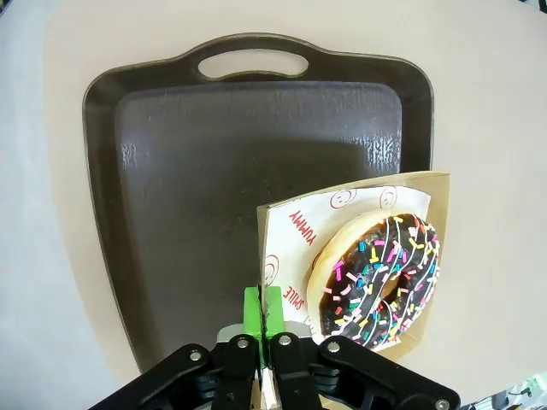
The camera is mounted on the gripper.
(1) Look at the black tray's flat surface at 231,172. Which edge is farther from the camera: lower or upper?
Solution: Lower.
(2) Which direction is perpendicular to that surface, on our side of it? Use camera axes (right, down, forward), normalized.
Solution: [0.01, 0.29, -0.96]
